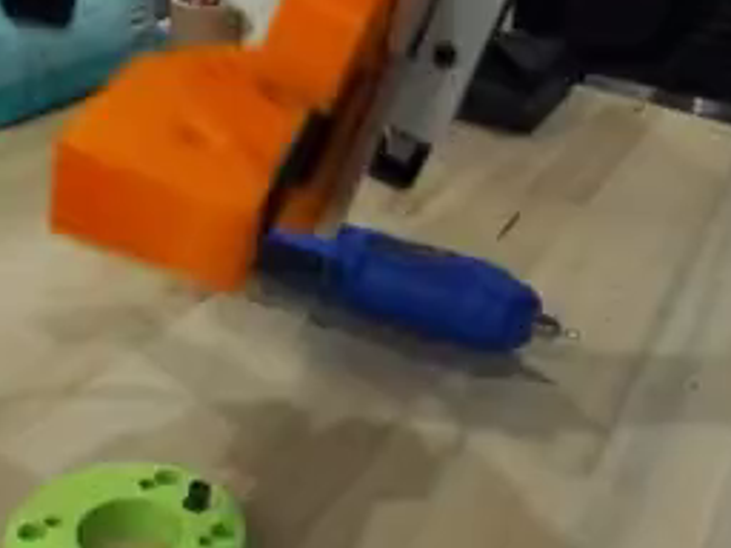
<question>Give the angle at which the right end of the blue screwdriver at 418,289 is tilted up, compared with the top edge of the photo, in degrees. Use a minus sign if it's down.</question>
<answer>-15</answer>
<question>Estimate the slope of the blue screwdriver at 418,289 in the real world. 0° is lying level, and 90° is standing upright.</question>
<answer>2 degrees</answer>
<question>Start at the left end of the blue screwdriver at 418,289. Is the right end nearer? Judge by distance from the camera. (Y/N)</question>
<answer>Y</answer>
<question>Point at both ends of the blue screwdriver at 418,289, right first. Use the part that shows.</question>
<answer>576,332 and 260,246</answer>
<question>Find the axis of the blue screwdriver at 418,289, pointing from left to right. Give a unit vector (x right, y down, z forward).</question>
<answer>(0.92, 0.25, -0.31)</answer>
